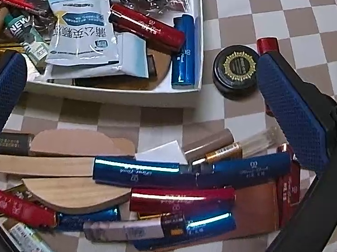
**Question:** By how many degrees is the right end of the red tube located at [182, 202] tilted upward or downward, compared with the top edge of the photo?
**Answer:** up by 2 degrees

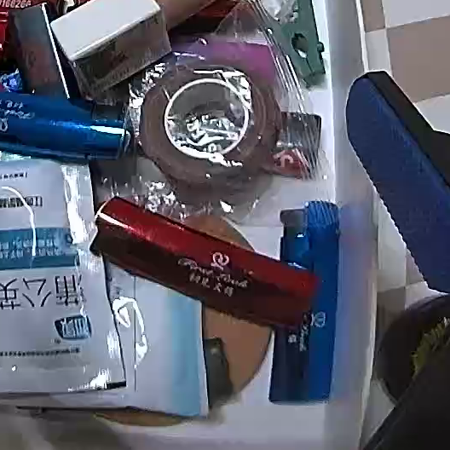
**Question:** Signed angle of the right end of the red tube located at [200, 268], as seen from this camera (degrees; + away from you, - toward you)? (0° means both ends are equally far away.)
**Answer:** 7

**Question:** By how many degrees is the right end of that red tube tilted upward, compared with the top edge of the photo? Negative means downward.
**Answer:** -22

